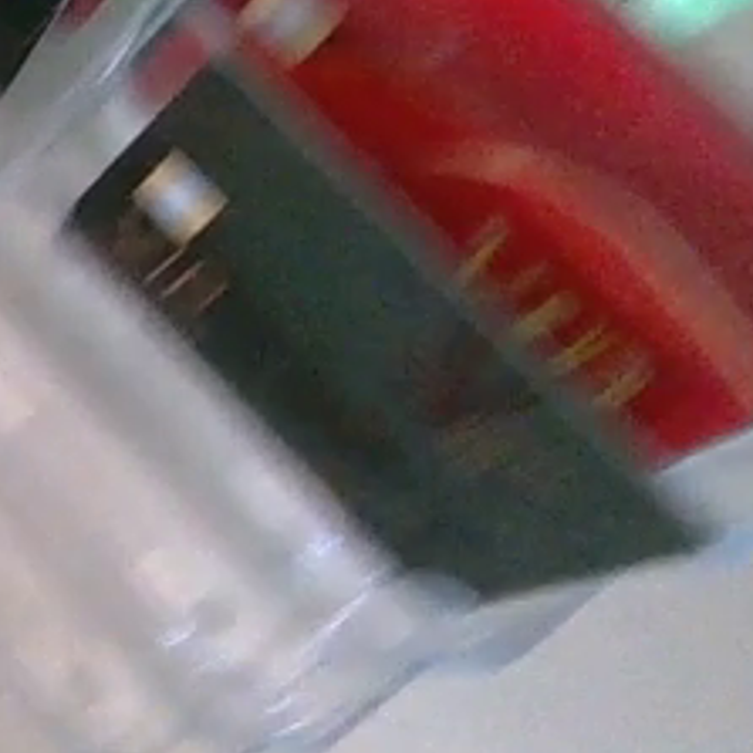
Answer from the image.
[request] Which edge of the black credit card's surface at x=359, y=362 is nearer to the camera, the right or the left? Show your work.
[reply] Normal (right, down, forward): [-0.52, 0.57, -0.64]
Result: The right edge.
